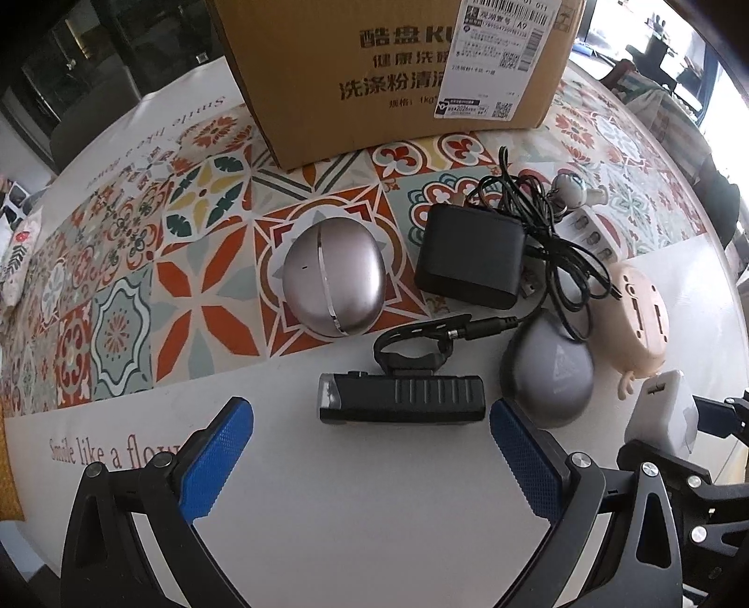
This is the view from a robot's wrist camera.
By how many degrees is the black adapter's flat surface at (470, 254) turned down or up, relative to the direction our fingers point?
up by 26°

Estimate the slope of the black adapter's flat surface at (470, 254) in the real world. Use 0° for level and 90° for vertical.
8°

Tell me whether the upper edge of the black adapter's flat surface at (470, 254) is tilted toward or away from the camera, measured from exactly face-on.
away

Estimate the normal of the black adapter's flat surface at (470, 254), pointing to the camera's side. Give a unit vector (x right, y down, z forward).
(-0.14, -0.23, -0.96)

